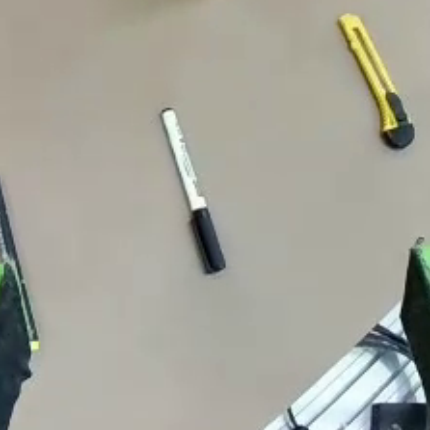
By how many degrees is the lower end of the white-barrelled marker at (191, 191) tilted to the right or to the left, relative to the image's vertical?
17° right
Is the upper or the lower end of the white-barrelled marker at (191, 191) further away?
Upper
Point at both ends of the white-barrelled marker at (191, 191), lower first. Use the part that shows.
(217, 273) and (166, 109)
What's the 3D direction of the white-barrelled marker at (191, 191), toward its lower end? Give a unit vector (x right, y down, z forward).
[0.29, 0.92, -0.25]
